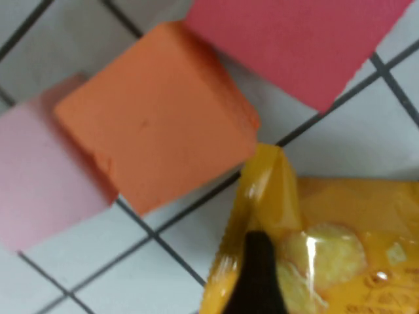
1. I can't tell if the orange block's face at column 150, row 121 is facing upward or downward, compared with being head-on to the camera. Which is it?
down
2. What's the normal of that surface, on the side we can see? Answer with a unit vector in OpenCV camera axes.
x=-0.03, y=0.33, z=-0.94
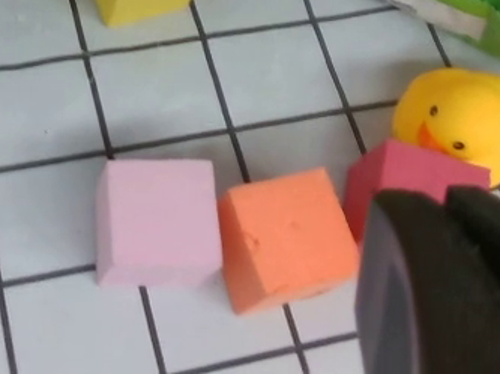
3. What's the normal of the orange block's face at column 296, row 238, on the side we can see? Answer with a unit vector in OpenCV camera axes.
x=0.38, y=-0.30, z=-0.88
